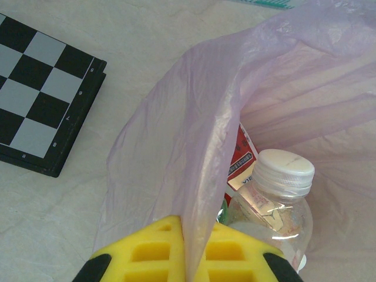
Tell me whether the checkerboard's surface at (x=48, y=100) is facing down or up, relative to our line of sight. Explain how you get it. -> Normal (right, down, forward): [0.35, -0.19, -0.92]
Result: Up.
